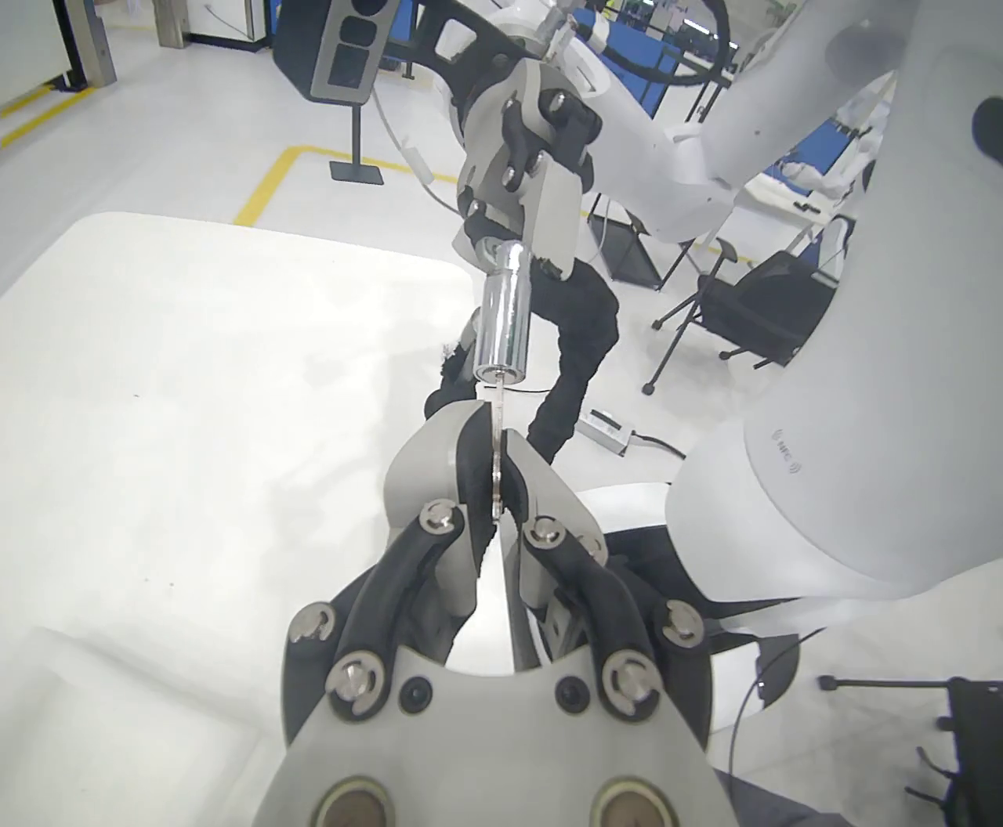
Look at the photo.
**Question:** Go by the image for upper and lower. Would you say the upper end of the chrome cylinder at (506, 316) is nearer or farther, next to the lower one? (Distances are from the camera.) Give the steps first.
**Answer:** Ends: upper (514, 241); lower (498, 385)
Axis, lower to upper (right, down, forward): (0.10, -0.96, 0.25)
Result: farther

